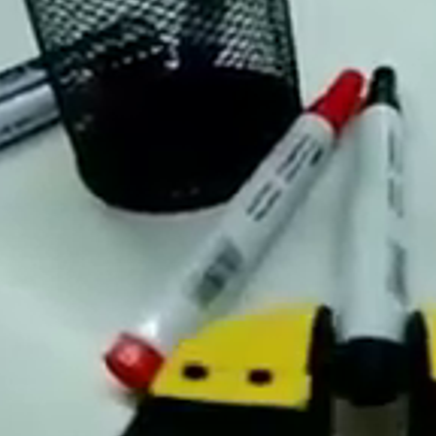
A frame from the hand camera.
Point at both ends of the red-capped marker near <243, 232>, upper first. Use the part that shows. <360, 74> and <125, 387>
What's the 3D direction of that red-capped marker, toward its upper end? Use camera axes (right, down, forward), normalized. [0.53, -0.66, 0.54]
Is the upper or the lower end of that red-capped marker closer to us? The lower end.
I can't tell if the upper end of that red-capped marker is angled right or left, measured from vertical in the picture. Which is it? Right.
